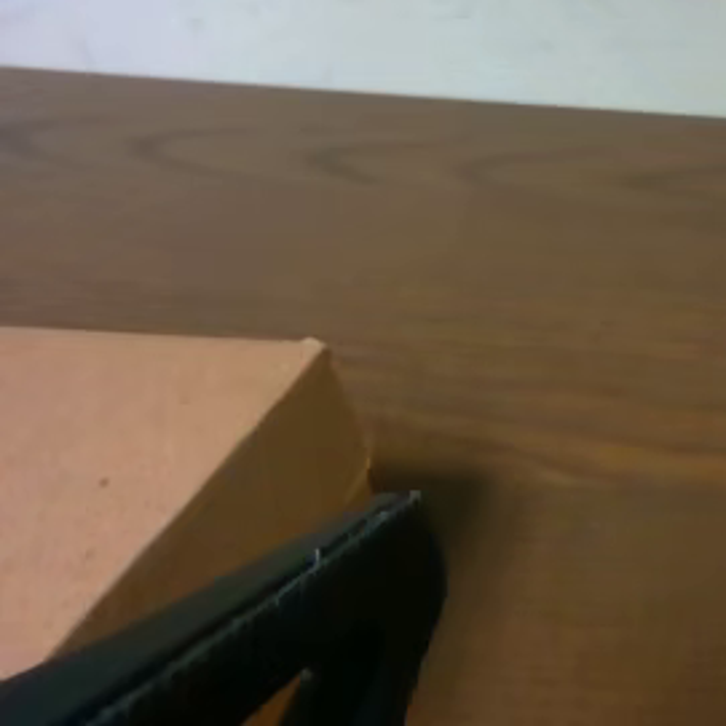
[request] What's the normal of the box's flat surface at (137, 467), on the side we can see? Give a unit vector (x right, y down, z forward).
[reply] [-0.21, -0.80, -0.56]
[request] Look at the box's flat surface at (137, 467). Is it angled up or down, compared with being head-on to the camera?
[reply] Up
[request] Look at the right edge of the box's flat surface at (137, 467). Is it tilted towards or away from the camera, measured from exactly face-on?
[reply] Towards the camera
